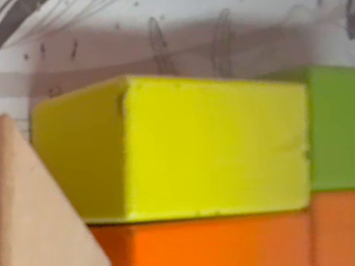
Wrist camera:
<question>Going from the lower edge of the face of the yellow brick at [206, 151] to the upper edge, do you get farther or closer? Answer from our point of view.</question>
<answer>Farther.</answer>
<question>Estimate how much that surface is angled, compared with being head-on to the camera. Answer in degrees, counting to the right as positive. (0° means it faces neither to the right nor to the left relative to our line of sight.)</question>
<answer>54</answer>
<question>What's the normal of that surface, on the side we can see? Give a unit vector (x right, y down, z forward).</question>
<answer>(0.78, -0.11, -0.61)</answer>
